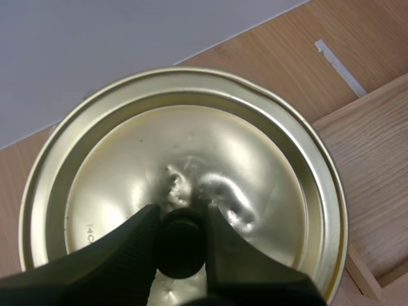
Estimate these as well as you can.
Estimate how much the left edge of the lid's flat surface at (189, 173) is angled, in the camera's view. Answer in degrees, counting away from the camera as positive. 3
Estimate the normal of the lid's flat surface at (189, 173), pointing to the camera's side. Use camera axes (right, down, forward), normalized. (0.00, -0.06, -1.00)
